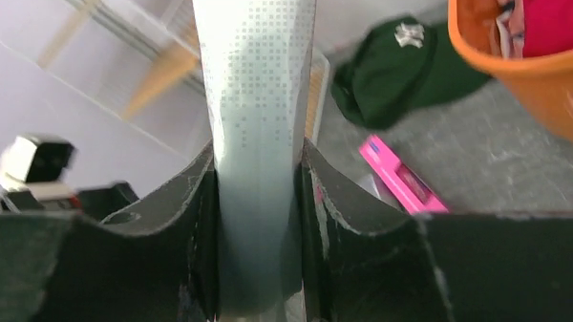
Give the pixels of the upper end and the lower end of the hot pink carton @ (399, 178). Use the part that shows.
(364, 140) and (437, 220)
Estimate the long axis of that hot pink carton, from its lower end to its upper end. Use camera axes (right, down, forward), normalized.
x=-0.33, y=-0.59, z=0.74
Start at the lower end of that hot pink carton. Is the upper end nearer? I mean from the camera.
no
